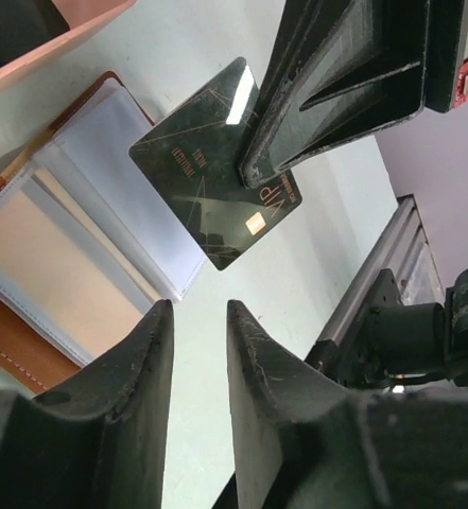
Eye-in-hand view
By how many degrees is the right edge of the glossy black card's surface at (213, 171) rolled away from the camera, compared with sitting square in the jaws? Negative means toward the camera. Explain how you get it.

Normal (right, down, forward): x=0.56, y=0.51, z=-0.65
Line between the fingertips: x=1.00, y=-0.01, z=0.06
Result: 31

